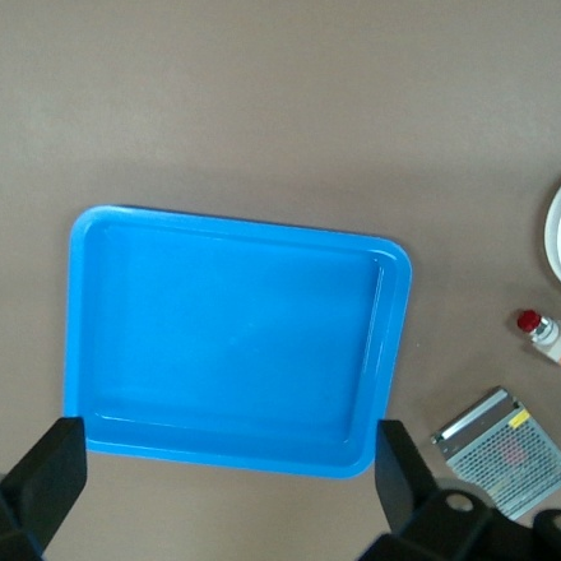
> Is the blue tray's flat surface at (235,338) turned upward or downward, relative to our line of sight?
Down
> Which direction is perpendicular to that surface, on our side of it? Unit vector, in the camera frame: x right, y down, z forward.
x=0.04, y=0.24, z=-0.97
